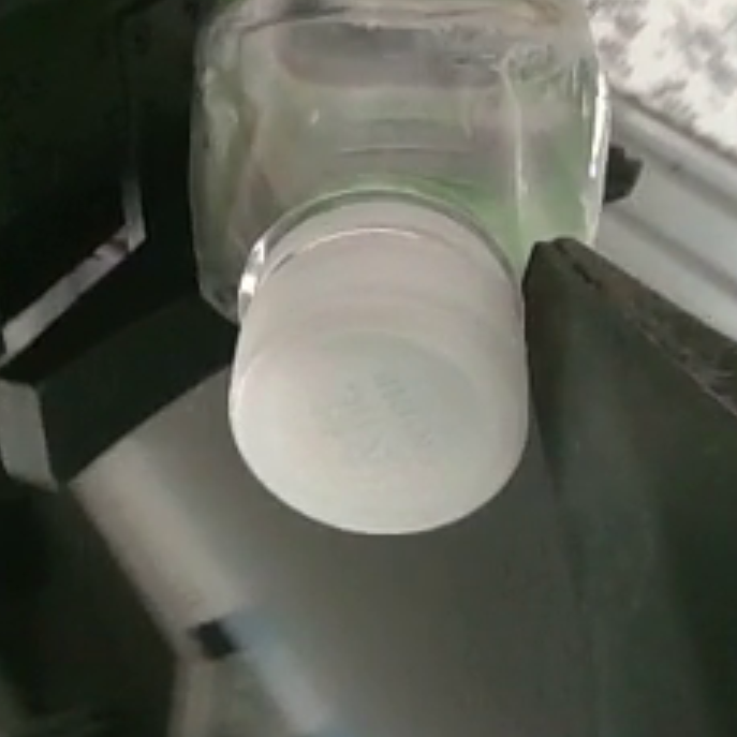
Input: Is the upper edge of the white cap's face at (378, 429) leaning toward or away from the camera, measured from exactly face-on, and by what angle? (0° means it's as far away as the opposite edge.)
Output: 34° toward
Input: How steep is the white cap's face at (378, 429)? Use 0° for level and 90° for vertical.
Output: 50°
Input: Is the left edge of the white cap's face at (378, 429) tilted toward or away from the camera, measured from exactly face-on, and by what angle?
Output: 5° away
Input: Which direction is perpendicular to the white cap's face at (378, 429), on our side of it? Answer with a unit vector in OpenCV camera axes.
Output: x=-0.08, y=0.52, z=-0.85
